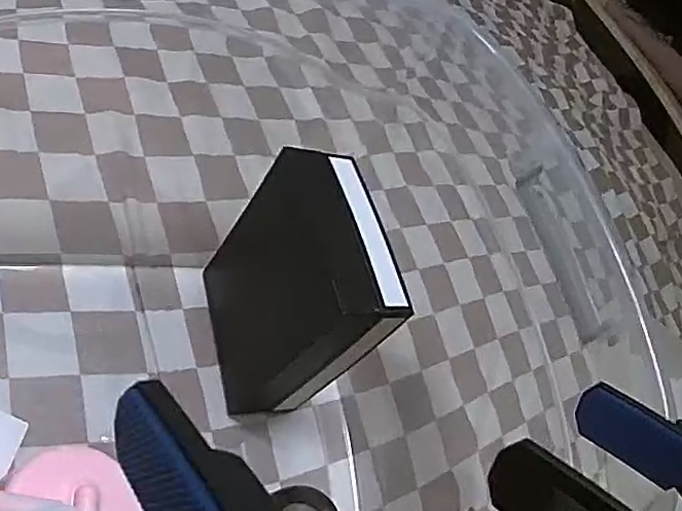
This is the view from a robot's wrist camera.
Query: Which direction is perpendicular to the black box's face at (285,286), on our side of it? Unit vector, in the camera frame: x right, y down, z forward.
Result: [-0.71, -0.07, -0.70]
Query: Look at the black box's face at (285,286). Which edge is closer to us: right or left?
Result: The right edge.
